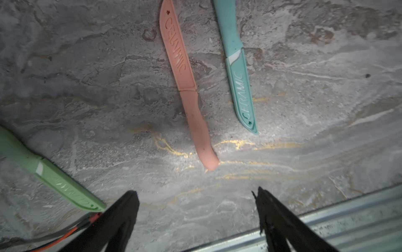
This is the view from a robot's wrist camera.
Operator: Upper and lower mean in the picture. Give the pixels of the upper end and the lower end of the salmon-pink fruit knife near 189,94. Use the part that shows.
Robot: 161,0 and 211,170
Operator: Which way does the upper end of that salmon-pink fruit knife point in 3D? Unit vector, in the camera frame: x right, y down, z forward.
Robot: x=-0.28, y=-0.92, z=-0.28
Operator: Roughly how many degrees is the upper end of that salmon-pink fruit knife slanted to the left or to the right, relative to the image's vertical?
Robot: 16° to the left
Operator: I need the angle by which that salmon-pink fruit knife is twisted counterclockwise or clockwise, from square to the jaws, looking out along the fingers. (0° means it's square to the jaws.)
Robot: 17° counterclockwise
